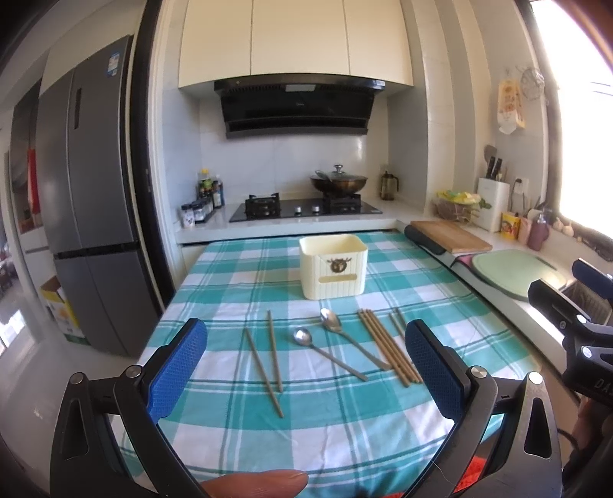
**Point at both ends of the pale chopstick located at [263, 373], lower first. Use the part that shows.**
[282, 417] and [245, 327]

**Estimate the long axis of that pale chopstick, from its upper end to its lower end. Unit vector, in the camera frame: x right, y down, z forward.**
(0.41, 0.32, -0.85)

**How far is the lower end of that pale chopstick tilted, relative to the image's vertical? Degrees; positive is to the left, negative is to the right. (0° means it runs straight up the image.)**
-22

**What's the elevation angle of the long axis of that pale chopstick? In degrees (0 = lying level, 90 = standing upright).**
1 degree

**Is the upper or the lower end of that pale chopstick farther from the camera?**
Upper

